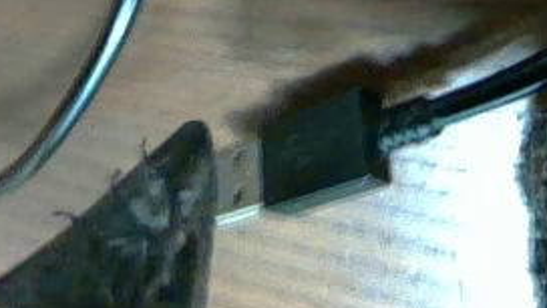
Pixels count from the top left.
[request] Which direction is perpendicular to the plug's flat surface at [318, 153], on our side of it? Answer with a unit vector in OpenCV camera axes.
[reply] (-0.65, -0.15, -0.75)
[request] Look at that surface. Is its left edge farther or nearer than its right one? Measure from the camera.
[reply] Farther
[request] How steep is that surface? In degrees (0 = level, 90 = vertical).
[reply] 45°
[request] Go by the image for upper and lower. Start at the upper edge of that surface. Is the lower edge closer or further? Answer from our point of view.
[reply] Closer
